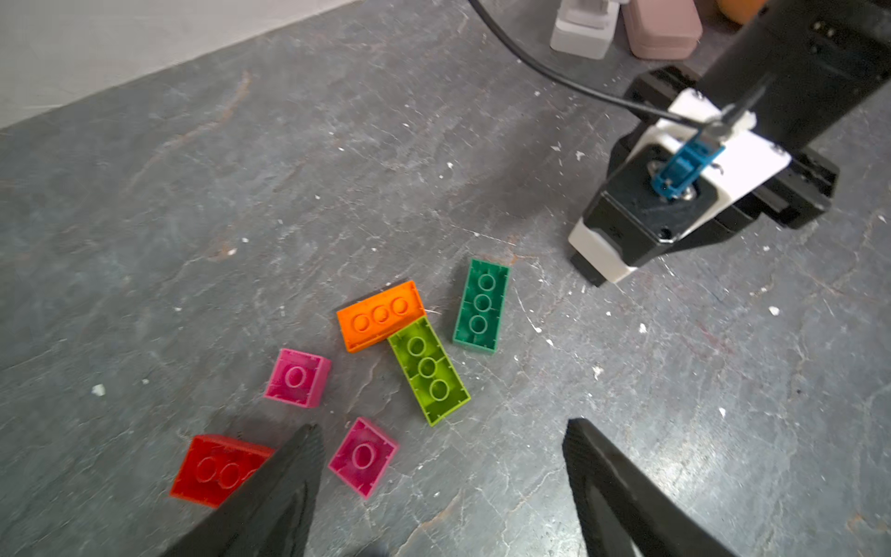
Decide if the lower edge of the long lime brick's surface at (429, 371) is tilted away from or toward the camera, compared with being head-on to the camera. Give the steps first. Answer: Normal (right, down, forward): x=-0.11, y=-0.41, z=-0.91
Result: Toward.
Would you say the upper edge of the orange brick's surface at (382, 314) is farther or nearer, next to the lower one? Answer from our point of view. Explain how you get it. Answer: Normal (right, down, forward): x=0.05, y=-0.28, z=-0.96
Result: Farther.
